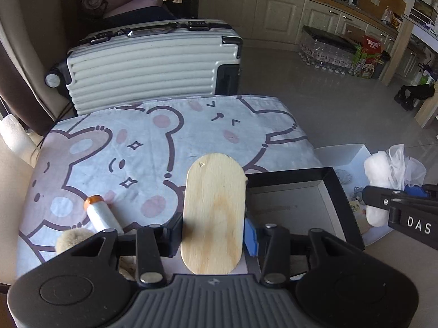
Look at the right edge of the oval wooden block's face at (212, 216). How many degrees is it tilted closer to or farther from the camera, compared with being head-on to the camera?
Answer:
0 degrees
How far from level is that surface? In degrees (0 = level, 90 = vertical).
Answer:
23 degrees
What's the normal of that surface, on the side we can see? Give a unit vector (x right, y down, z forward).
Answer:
x=0.04, y=-0.22, z=-0.97
